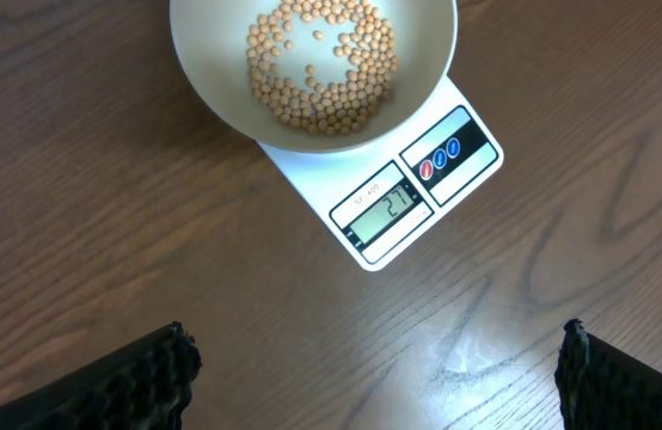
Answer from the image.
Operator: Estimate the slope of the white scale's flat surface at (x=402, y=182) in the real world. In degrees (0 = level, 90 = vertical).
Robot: 6°
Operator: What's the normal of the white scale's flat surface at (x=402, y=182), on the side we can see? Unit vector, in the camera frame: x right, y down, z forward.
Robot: [0.02, 0.03, -1.00]
